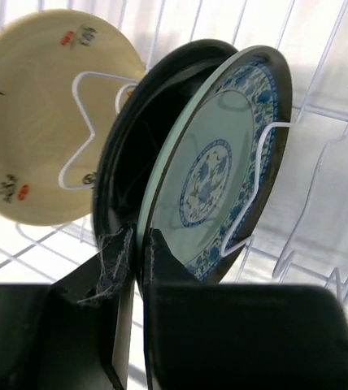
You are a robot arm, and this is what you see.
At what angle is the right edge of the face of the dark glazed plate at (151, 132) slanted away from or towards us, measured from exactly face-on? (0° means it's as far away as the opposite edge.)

Away by 39 deg

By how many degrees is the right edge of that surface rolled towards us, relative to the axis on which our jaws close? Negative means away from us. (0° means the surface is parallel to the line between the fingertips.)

-40

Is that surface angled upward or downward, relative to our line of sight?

Down

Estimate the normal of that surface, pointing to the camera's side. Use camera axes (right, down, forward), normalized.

[0.67, 0.33, -0.66]

